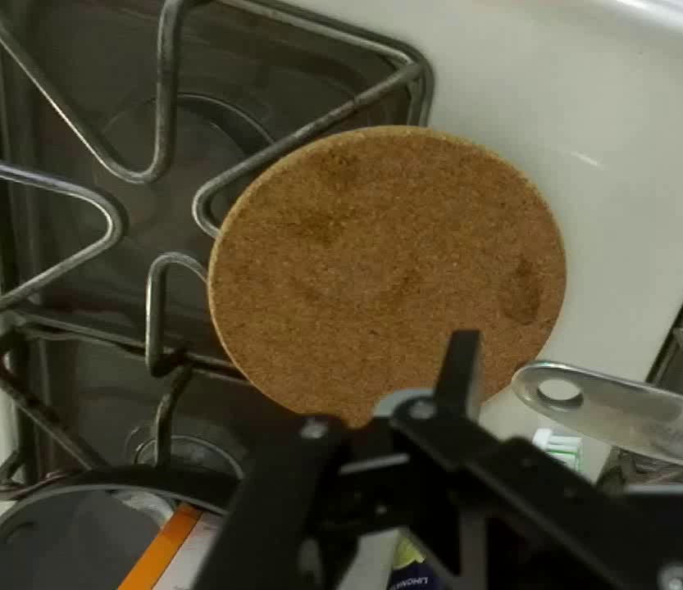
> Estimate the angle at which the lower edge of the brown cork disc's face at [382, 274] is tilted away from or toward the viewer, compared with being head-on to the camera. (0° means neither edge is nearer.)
Away from the viewer by 30 degrees.
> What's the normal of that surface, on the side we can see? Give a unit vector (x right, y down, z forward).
[-0.02, 0.52, -0.85]
